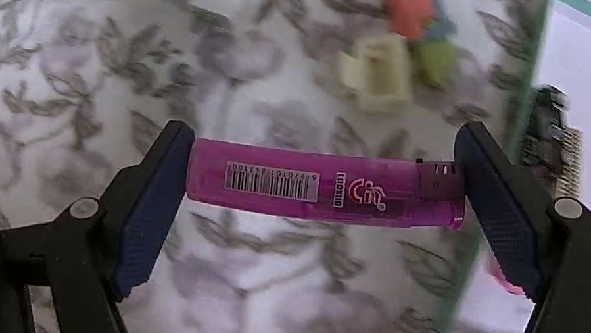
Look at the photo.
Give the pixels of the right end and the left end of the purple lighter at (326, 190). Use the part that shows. (465, 199) and (187, 167)
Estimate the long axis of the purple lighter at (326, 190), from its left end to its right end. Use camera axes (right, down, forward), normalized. x=0.98, y=0.13, z=-0.15
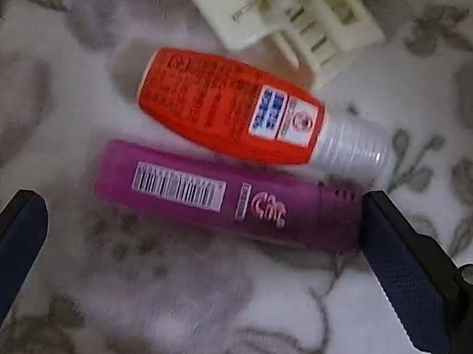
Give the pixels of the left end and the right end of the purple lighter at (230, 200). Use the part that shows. (99, 165) and (362, 226)
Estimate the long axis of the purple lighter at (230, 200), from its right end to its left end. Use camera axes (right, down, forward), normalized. x=-0.97, y=-0.23, z=-0.04
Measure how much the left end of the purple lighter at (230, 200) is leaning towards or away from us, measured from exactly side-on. towards by 3 deg
